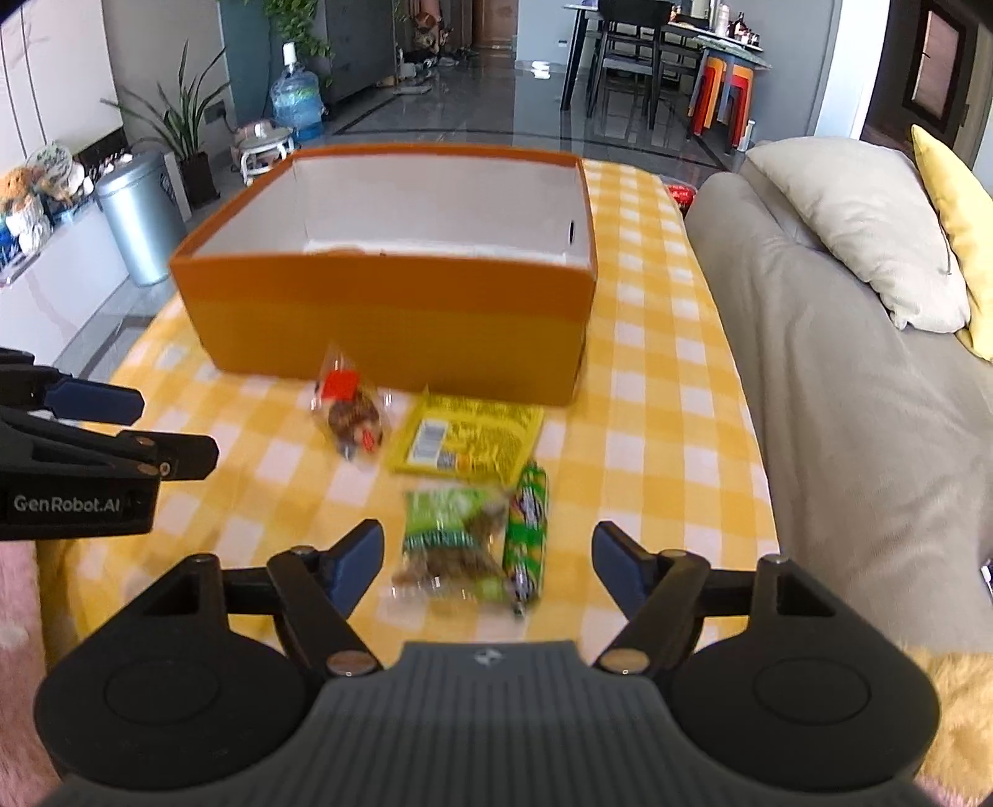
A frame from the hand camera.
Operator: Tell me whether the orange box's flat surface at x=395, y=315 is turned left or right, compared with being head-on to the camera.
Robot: Left.
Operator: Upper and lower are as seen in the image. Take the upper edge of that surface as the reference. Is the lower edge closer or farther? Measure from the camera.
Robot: Farther.
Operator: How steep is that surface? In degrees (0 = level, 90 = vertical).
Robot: 89 degrees.
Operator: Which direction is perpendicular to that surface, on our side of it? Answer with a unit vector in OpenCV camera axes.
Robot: [-0.11, 0.74, -0.66]
